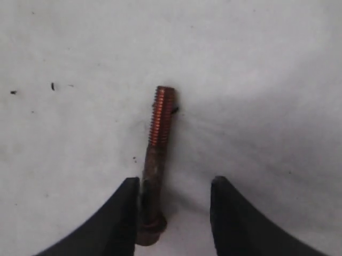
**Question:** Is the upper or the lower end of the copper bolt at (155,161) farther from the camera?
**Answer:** Lower

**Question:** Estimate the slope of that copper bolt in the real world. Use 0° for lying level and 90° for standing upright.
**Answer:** 4°

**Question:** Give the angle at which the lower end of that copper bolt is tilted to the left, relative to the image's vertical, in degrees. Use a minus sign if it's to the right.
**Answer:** 7

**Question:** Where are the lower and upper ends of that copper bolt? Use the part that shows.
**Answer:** (145,245) and (164,86)

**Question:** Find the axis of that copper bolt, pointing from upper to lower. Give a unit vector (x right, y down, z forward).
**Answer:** [-0.12, 0.96, 0.24]

